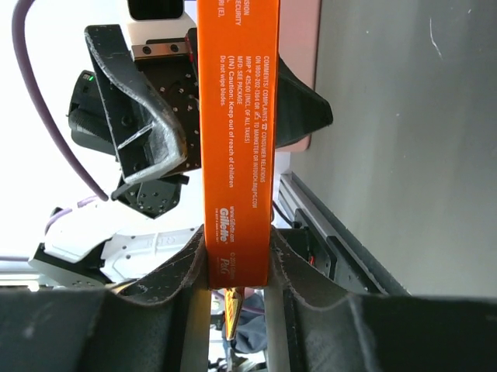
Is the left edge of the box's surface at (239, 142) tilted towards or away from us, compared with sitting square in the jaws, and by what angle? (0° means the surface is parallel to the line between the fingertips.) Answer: 4° towards us
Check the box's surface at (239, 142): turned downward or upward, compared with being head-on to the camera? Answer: Downward
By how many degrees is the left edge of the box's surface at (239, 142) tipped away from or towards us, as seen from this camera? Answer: 3° towards us
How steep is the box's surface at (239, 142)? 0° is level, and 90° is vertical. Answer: 89°
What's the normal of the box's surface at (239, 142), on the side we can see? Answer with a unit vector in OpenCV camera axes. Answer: (0.08, 0.32, -0.95)
